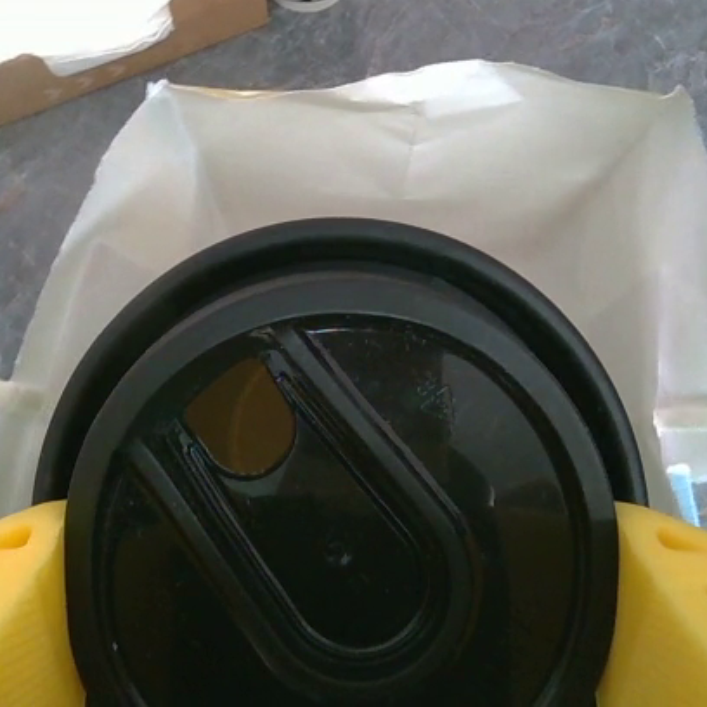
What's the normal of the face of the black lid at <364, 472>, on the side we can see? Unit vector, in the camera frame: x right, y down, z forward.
(0.02, -0.02, -1.00)

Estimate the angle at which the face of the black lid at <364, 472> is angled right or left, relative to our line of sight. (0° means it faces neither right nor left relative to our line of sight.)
2° right.

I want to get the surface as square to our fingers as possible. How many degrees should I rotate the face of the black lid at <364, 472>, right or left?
Turn it 1° left.

